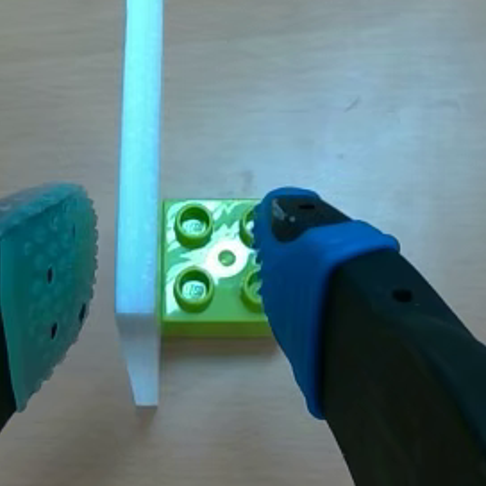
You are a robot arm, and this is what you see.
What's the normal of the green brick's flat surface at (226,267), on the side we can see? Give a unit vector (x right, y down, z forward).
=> x=0.05, y=-0.23, z=-0.97
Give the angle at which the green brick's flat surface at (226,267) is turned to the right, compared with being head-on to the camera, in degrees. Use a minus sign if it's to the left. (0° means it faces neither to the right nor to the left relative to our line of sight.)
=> 1
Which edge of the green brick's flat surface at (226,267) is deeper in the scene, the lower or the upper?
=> Upper.
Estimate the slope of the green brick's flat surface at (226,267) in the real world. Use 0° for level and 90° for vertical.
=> 5°.
